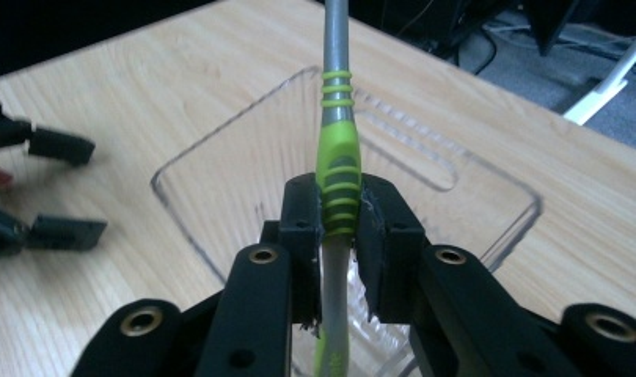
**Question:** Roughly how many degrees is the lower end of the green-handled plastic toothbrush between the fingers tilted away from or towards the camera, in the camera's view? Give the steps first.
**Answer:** Ends: lower 334,376; upper 339,0
Axis, upper to lower (right, down, forward): (-0.01, 1.00, 0.08)
Result: away by 6°

